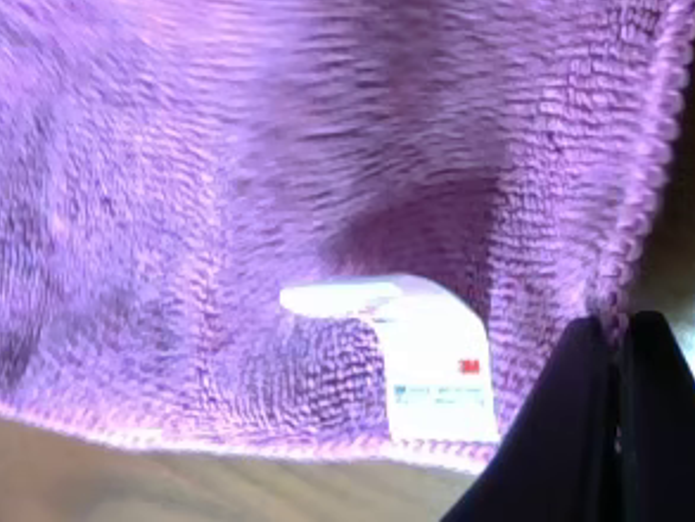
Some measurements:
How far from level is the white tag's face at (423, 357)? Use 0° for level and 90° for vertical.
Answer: 10 degrees.
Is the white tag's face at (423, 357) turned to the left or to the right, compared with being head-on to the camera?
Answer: Left.
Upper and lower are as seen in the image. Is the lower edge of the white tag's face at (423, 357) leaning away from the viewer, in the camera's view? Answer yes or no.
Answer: Yes.
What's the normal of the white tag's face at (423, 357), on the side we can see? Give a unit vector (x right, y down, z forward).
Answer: (-0.67, 0.29, -0.69)
